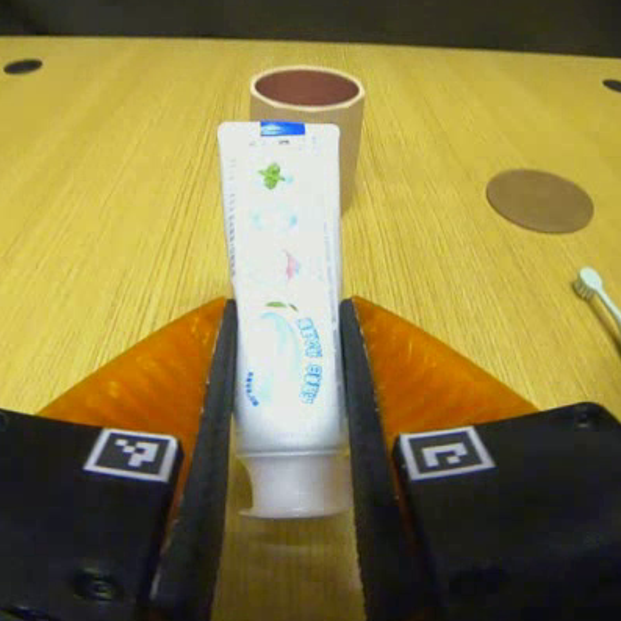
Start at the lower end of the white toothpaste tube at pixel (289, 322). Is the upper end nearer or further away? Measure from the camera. Nearer.
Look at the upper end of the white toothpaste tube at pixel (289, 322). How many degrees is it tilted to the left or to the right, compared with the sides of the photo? 2° left.
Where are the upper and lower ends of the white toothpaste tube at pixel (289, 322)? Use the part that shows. (283, 121) and (296, 517)
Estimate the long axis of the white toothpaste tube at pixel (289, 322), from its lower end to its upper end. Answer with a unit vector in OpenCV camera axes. x=-0.03, y=-0.99, z=-0.12
